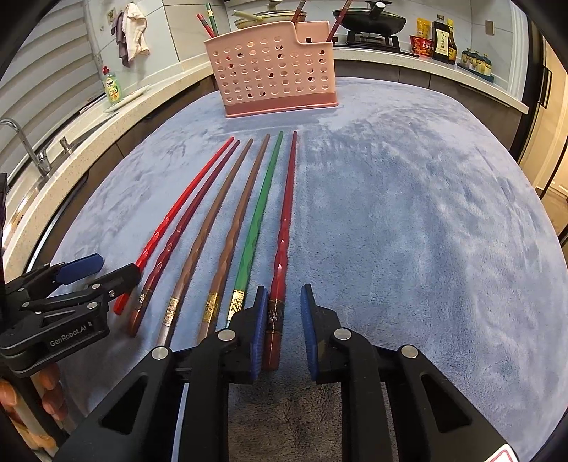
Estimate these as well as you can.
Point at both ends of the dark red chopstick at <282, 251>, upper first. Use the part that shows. <295, 131> and <269, 371>
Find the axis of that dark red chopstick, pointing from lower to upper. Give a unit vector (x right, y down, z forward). [0.09, -0.78, 0.61]
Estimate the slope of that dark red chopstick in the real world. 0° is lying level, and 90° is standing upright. 0°
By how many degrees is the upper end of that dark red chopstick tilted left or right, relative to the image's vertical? 6° right
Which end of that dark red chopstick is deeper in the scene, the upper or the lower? the upper end
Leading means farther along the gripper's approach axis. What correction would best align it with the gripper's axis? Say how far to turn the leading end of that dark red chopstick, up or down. turn it 39° down
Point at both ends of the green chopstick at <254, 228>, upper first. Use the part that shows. <281, 131> and <232, 326>
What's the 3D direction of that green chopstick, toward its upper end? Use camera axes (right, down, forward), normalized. [0.12, -0.78, 0.61]
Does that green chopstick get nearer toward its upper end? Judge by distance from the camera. no
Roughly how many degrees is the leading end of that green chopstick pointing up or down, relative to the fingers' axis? 39° up
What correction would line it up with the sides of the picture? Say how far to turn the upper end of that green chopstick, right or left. turn it 14° left
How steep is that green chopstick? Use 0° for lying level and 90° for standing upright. 0°
